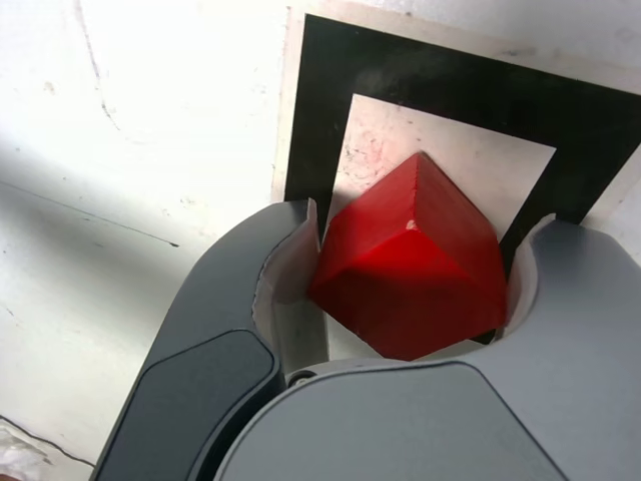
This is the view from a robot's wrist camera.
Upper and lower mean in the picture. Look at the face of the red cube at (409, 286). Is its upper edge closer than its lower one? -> yes
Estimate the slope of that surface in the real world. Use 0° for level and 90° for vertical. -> 3 degrees
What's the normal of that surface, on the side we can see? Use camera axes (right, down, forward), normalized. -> (-0.25, 0.58, -0.77)
